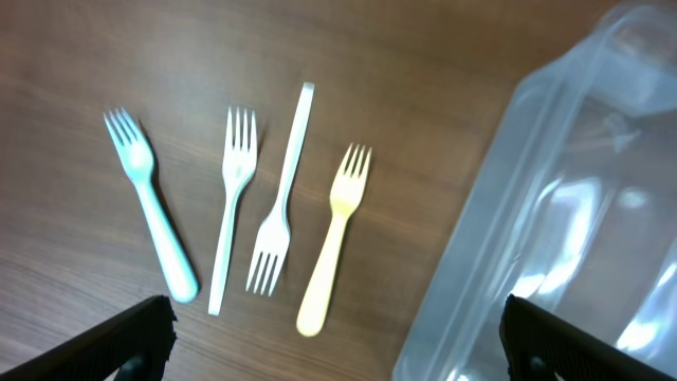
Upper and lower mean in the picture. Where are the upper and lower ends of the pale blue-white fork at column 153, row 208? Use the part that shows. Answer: column 118, row 109 and column 187, row 302
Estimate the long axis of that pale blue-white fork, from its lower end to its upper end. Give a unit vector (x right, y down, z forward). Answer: [-0.34, -0.94, 0.00]
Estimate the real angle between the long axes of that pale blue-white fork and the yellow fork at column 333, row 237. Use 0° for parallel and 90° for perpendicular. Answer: 35 degrees
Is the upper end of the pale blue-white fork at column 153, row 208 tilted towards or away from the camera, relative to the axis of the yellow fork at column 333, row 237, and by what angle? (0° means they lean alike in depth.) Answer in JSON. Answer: {"direction": "away", "degrees": 17}
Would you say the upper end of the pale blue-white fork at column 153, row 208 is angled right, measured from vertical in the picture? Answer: no
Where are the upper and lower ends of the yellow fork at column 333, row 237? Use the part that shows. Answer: column 358, row 145 and column 307, row 336
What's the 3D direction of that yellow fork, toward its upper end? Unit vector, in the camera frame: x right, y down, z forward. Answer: [0.26, -0.97, -0.01]
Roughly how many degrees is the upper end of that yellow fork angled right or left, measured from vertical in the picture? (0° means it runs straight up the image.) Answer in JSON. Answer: {"direction": "right", "degrees": 15}
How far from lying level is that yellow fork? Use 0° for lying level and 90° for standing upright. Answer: 1 degree
